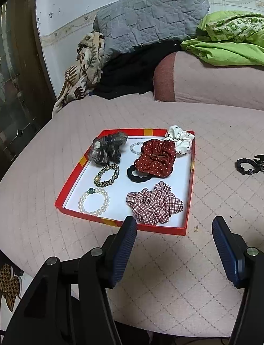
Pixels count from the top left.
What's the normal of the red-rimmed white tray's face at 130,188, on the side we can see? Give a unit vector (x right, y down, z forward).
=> (-0.22, -0.68, -0.70)
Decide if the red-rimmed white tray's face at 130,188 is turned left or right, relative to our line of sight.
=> Left.
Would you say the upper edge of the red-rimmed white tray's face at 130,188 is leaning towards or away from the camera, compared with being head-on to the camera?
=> Away from the camera.
